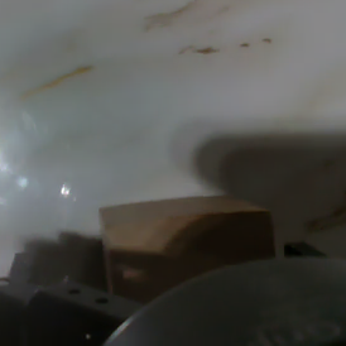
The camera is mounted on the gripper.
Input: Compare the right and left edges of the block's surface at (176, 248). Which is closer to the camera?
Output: left
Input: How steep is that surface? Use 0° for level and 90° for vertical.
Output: 15°
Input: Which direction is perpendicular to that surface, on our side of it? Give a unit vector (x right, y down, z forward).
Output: x=0.35, y=-0.15, z=-0.92
